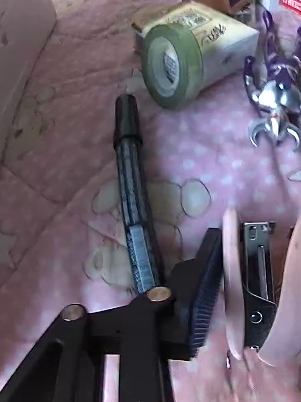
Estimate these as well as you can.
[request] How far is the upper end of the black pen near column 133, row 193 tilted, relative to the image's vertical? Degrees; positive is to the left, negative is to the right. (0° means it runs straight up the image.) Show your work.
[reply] Ends: upper column 124, row 94; lower column 152, row 291
Result: 8
